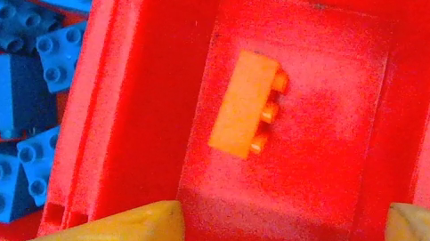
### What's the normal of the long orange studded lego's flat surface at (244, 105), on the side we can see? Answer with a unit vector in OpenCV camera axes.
(-0.26, 0.01, -0.97)

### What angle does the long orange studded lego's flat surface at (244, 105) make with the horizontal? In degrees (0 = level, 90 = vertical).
1 degree

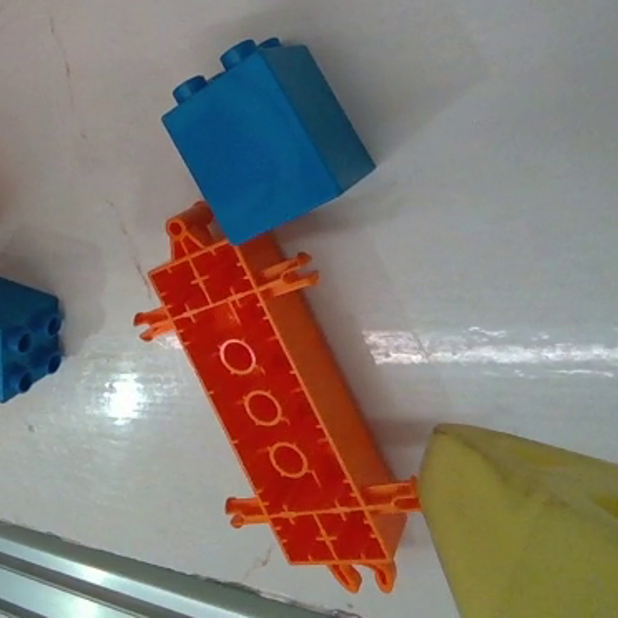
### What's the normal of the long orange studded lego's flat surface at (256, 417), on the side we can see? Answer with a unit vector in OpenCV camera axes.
(-0.34, 0.37, -0.87)

